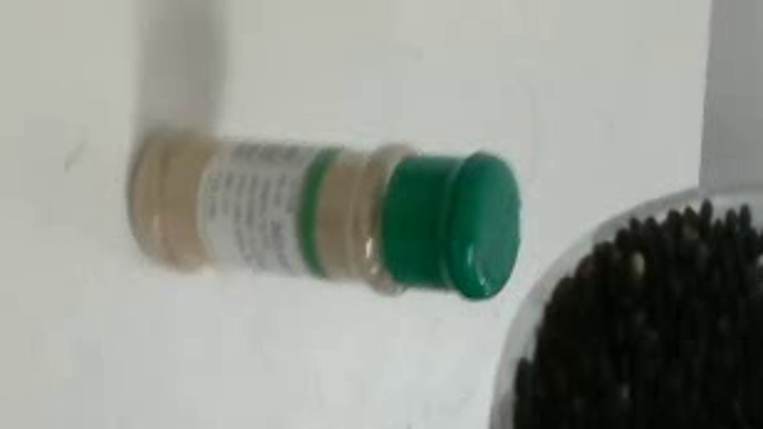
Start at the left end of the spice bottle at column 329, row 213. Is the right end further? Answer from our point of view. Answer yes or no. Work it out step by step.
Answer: Ends: right column 519, row 236; left column 131, row 190
Axis, left to right (right, down, forward): x=0.87, y=0.09, z=-0.49
Result: no
